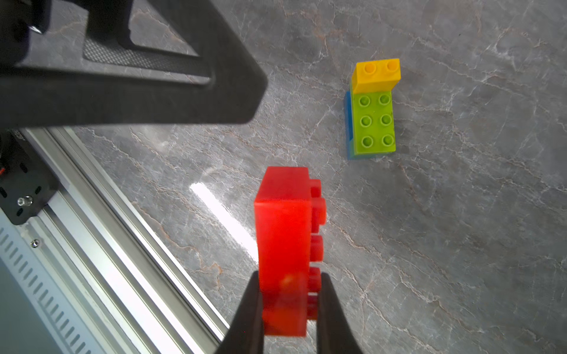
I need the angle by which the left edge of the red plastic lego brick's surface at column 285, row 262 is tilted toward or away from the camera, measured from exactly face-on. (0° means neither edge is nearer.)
6° away.
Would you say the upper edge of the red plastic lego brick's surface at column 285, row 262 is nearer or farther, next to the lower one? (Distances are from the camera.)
Nearer.
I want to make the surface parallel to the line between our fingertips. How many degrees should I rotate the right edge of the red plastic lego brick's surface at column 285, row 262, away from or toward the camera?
Turn it 3° away from the camera.
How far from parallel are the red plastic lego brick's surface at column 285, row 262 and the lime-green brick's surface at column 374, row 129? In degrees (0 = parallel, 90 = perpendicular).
18°.
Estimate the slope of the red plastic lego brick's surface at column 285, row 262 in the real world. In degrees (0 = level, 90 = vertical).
20°.
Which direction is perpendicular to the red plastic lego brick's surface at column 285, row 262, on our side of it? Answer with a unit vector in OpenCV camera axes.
(-0.09, 0.31, -0.95)
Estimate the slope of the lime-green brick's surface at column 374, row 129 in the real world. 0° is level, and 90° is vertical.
2°.
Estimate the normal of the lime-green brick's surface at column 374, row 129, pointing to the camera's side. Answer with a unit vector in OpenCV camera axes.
(-0.14, 0.01, -0.99)
